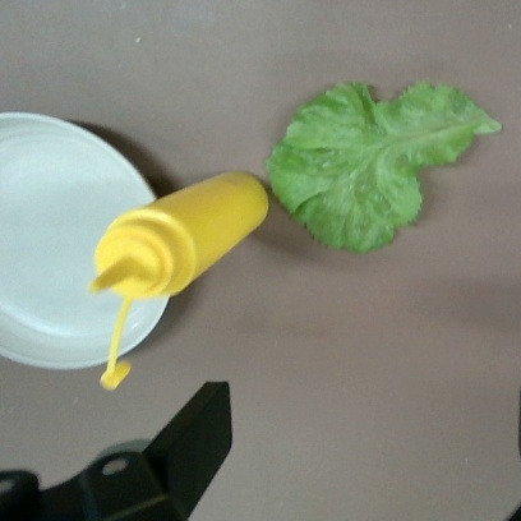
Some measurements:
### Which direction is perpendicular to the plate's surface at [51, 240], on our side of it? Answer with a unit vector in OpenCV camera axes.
x=-0.30, y=0.33, z=-0.89

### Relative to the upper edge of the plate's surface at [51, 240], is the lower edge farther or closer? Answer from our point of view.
farther

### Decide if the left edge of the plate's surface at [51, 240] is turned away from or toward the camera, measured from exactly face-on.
away

